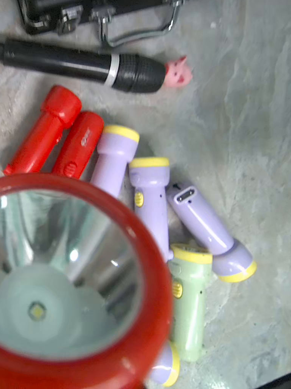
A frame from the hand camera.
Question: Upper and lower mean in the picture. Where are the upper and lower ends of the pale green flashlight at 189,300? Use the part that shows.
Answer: 191,245 and 186,361

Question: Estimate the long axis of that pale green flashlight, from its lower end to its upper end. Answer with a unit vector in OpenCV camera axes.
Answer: [0.05, -0.99, -0.12]

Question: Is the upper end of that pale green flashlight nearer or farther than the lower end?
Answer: Nearer.

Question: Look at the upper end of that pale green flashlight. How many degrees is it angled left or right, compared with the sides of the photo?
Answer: Right by 3°.

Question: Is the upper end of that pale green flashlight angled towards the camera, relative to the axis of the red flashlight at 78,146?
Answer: Yes.

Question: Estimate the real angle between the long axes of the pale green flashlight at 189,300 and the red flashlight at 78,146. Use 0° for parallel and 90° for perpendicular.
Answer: 28°.

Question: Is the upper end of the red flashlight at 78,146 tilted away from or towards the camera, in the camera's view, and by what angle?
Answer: Away from the camera by 14°.

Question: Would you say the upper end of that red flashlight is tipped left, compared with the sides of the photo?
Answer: No.

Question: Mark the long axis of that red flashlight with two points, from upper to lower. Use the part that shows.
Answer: 94,113 and 63,179

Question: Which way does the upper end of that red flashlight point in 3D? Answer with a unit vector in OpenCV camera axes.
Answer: [0.40, -0.90, 0.20]

